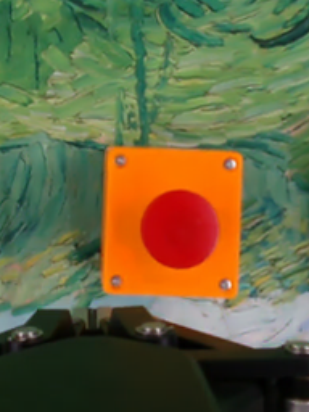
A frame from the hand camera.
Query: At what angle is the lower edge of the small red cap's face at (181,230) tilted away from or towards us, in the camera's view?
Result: 7 deg away from us
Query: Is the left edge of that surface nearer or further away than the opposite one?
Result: Nearer
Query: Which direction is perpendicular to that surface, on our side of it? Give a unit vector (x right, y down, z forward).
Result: x=0.12, y=0.09, z=-0.99
